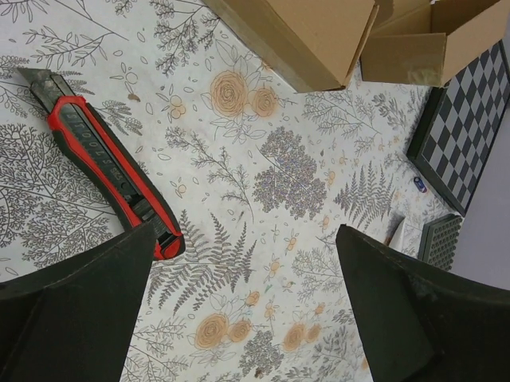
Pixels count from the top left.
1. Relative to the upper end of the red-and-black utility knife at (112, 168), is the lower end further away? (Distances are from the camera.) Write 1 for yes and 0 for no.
1
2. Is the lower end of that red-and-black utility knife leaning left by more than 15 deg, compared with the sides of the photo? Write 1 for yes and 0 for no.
0
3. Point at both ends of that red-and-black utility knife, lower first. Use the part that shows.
(182, 252) and (27, 64)
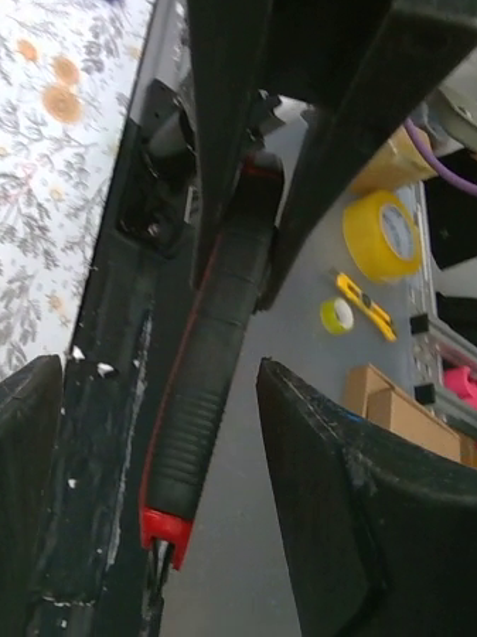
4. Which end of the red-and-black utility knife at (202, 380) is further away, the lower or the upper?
the upper end
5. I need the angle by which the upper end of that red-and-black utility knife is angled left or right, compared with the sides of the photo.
right by 15 deg
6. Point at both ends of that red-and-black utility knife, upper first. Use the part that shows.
(265, 152) and (133, 630)
